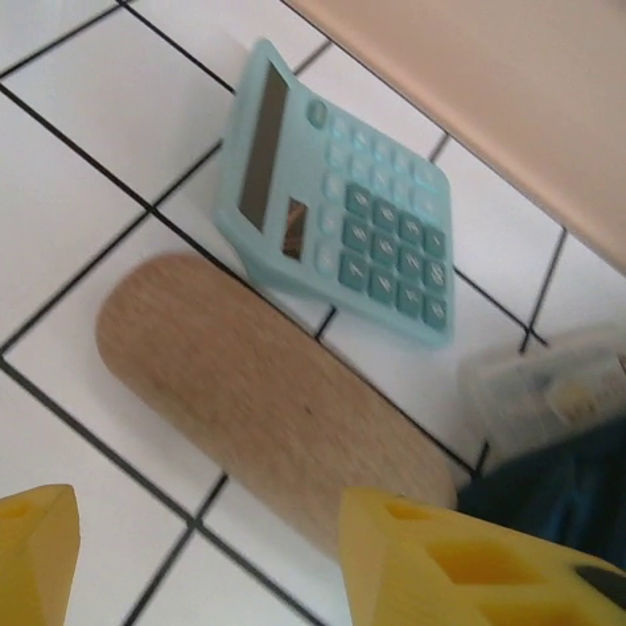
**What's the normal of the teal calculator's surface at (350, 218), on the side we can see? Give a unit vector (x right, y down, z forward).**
(0.59, -0.33, -0.74)

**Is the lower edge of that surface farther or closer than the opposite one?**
closer

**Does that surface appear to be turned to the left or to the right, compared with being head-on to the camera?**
right

